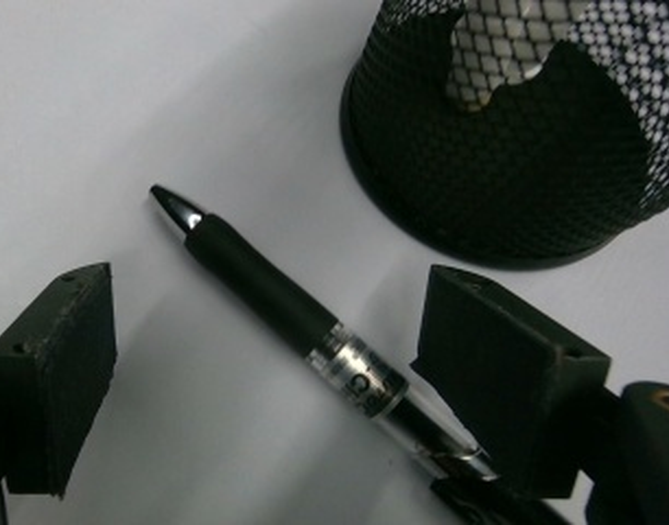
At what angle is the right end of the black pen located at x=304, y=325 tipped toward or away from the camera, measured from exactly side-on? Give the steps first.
Ends: right x=481, y=492; left x=155, y=184
Axis, left to right (right, down, forward): (0.74, 0.67, -0.04)
Result: 0 degrees.
